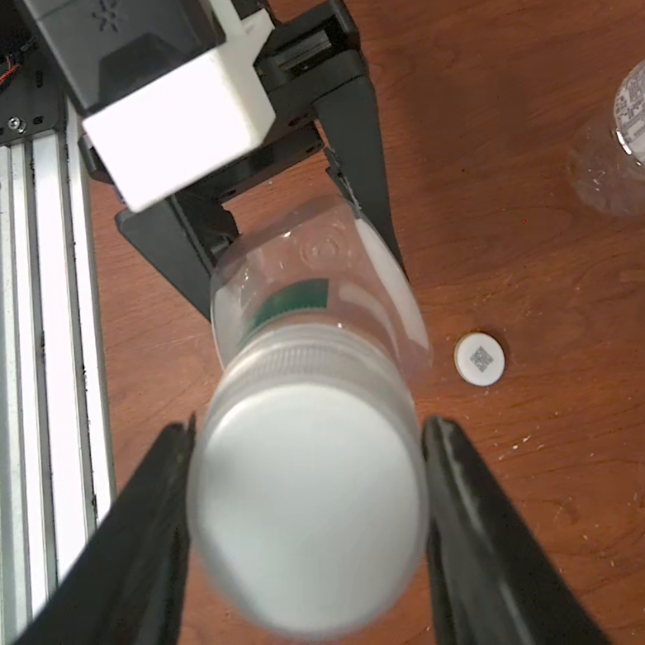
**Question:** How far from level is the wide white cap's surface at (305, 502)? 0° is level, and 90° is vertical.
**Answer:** 15°

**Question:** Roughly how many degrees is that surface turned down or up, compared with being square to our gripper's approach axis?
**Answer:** up by 29°

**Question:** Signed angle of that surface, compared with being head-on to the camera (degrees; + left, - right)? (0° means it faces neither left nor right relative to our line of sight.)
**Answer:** 4

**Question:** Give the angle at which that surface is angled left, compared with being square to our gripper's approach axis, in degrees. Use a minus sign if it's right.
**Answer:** 3

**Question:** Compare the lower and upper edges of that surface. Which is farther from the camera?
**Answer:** the lower edge

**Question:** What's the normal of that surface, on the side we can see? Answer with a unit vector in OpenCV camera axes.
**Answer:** [-0.03, 0.25, -0.97]

